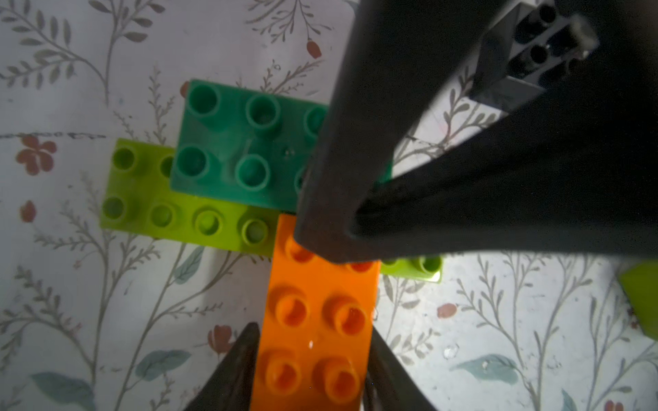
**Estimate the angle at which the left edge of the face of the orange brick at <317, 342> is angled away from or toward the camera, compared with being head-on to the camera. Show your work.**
Normal (right, down, forward): x=0.07, y=-0.06, z=-1.00
Result: 2° toward

